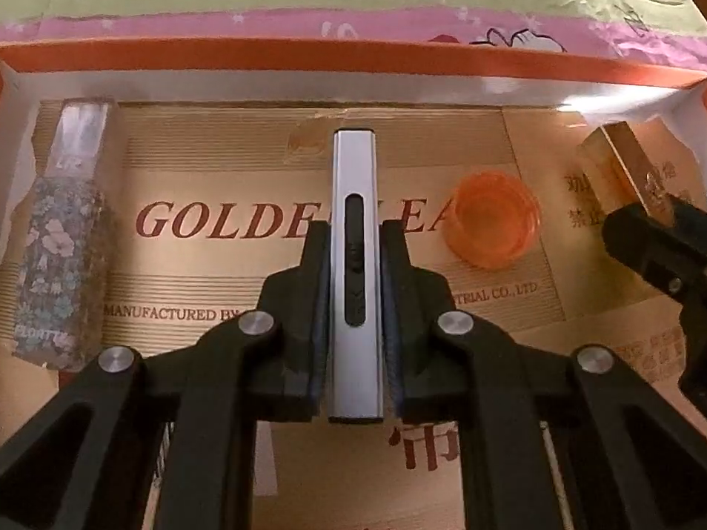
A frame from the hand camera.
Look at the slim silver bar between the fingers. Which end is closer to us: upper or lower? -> lower
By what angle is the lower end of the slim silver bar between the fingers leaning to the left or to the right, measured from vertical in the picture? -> 1° right
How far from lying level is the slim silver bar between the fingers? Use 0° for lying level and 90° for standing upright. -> 9°
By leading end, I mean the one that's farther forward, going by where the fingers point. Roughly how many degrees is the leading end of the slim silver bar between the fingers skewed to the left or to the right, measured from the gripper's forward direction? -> 1° left
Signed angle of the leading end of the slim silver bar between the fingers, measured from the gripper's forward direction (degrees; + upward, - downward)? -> 30
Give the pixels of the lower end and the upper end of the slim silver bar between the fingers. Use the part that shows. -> (359,421) and (353,130)
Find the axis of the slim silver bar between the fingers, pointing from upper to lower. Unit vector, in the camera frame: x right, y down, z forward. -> (0.02, 0.90, -0.43)
